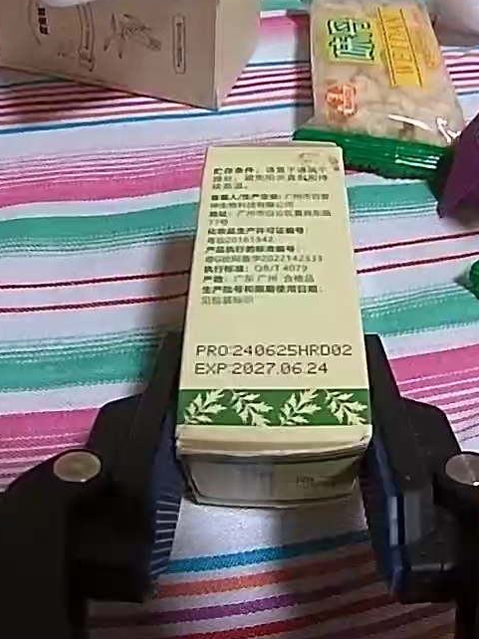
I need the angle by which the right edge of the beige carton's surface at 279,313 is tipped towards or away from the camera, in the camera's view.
Towards the camera by 2 deg

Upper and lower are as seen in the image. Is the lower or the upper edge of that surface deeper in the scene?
The upper edge

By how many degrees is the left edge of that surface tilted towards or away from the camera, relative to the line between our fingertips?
Away from the camera by 2 deg

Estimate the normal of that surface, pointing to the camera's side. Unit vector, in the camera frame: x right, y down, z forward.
[-0.07, -0.53, -0.84]

